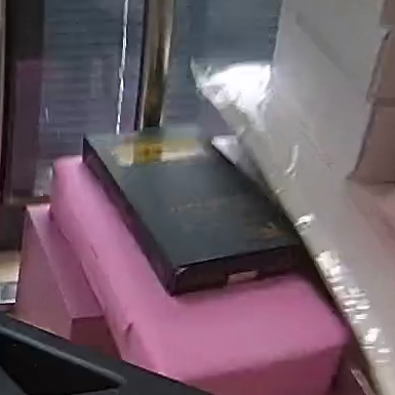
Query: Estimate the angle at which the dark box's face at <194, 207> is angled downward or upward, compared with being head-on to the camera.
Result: 62° upward
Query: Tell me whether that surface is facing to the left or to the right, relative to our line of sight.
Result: to the right
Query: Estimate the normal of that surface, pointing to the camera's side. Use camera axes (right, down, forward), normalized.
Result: [0.09, -0.89, -0.45]
